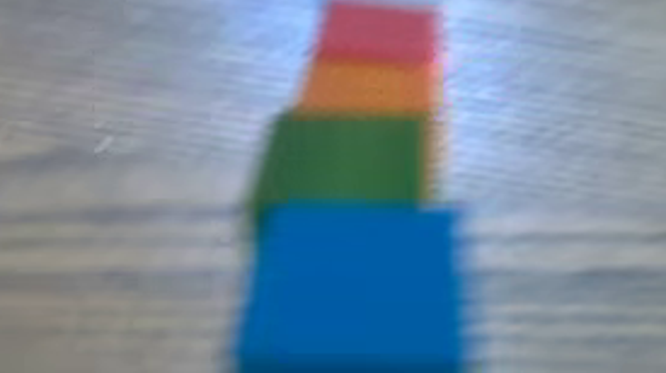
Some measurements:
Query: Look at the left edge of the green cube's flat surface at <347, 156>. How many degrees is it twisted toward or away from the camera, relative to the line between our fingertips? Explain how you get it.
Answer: Normal (right, down, forward): x=0.00, y=-0.81, z=-0.58
Line between the fingertips: x=1.00, y=0.03, z=-0.04
Result: 0°
